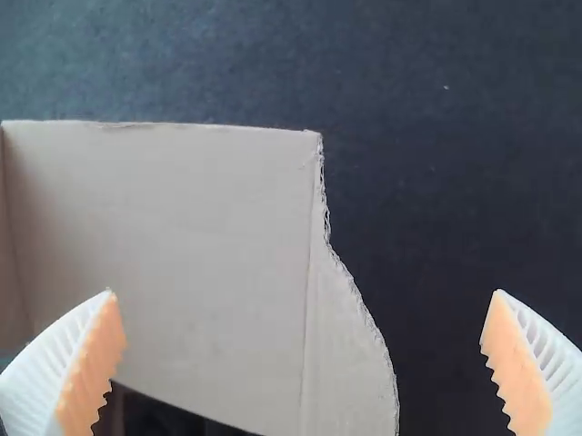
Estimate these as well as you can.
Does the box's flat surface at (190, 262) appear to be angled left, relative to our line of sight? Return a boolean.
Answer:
true
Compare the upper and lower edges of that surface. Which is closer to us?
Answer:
upper
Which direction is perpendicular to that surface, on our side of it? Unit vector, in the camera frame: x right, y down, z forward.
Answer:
(-0.29, 0.21, -0.93)
